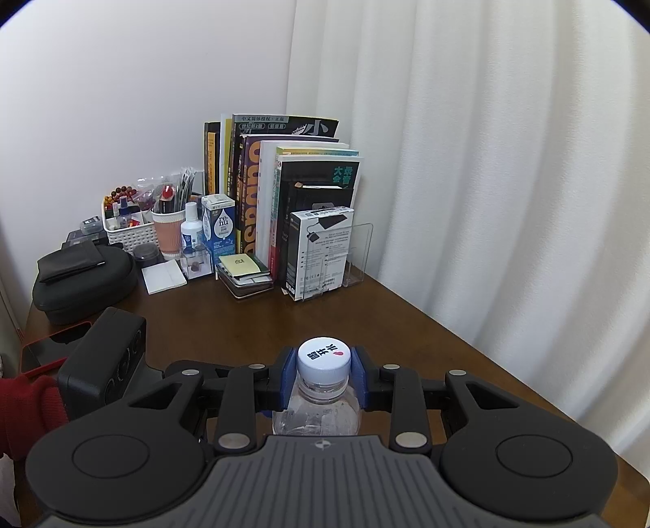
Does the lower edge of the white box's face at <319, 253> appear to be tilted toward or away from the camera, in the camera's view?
away
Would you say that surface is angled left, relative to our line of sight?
nope
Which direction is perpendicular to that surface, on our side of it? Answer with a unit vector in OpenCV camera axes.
[0.56, 0.44, -0.70]
